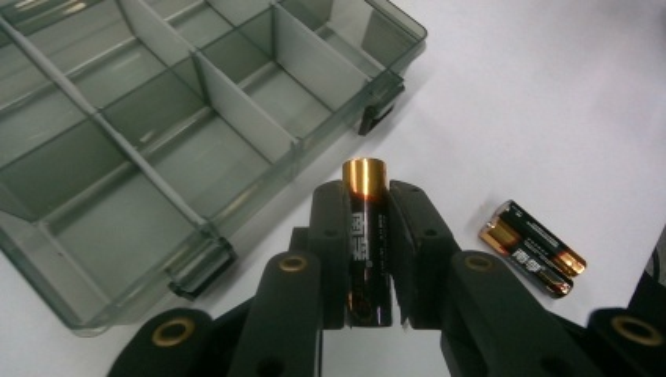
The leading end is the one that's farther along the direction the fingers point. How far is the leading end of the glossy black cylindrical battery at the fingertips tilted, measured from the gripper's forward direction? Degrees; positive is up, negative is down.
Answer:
54
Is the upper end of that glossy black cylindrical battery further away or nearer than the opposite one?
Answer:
Further away
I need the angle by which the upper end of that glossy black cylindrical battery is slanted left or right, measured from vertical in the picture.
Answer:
1 deg left
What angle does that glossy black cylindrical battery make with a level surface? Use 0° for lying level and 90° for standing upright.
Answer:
2 deg
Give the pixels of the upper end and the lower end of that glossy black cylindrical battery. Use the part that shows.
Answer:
(367,159) and (369,326)
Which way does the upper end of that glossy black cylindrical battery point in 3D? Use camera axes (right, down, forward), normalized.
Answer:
[0.02, -0.95, 0.32]
